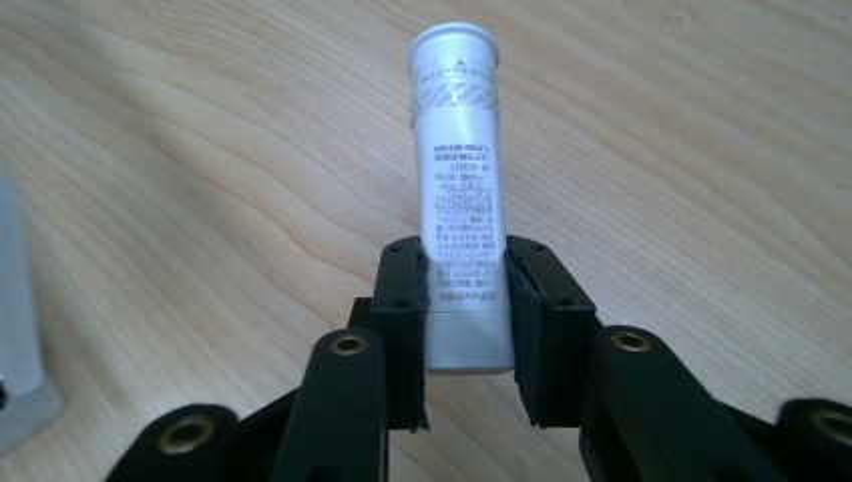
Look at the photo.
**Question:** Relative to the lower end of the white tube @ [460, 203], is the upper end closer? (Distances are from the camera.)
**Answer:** No

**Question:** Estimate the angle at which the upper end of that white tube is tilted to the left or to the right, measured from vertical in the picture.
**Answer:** Left by 4 deg

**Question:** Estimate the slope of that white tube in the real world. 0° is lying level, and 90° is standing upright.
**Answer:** 17 deg

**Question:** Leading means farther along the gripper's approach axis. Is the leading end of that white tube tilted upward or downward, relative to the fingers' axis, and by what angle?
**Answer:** Up by 64 deg

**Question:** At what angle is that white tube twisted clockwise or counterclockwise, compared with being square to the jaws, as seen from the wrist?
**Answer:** CCW by 4 deg

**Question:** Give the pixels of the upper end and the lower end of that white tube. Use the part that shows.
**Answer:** [448, 24] and [472, 371]

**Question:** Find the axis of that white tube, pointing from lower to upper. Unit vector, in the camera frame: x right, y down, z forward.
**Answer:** x=-0.05, y=-0.99, z=0.14

